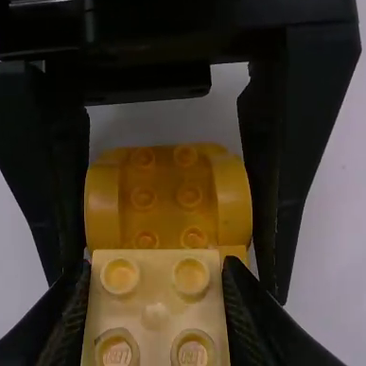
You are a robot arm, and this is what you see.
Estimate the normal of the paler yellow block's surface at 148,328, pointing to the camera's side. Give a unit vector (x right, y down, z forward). [0.05, -0.41, -0.91]
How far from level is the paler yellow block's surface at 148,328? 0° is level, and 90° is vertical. 3 deg.
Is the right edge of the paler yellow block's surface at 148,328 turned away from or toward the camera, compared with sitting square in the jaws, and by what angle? 0 deg.
